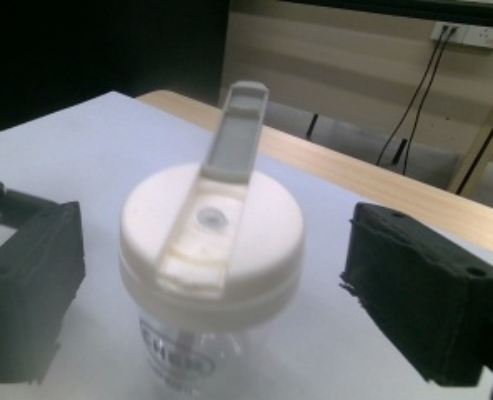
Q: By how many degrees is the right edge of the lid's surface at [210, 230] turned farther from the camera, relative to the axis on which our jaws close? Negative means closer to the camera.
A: -5
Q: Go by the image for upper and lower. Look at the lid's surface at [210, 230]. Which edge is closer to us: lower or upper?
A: Lower.
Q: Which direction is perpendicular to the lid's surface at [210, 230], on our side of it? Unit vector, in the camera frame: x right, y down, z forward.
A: x=0.04, y=-0.77, z=-0.64
